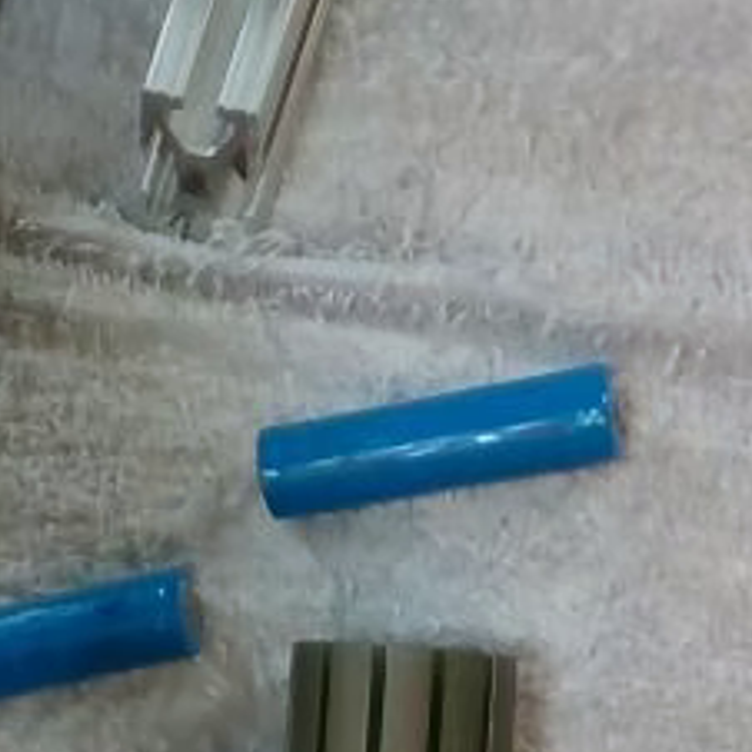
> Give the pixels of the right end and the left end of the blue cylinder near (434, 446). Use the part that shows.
(617, 411) and (259, 479)
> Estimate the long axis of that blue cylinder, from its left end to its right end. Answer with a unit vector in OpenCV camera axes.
x=0.97, y=-0.19, z=-0.17
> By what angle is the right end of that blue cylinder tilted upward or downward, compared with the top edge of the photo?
11 degrees up
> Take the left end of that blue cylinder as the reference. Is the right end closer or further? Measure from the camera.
closer
